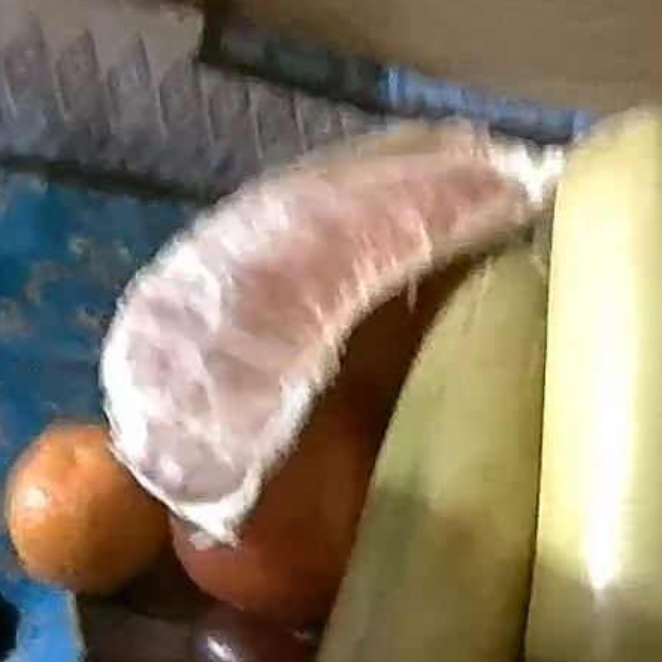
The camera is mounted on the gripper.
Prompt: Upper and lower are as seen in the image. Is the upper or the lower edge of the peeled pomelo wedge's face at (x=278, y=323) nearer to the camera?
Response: lower

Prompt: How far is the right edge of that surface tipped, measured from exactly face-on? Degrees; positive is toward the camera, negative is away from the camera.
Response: 4

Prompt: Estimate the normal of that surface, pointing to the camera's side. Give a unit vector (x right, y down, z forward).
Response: [0.00, -0.45, -0.89]

